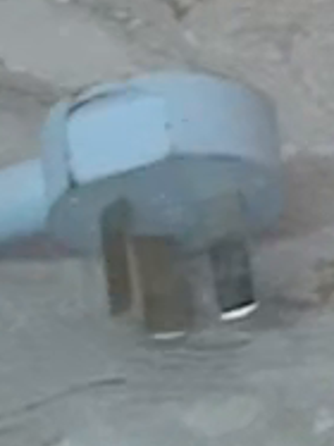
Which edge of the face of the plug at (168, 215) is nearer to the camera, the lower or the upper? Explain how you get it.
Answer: Normal (right, down, forward): x=-0.13, y=0.53, z=-0.84
Result: the upper edge
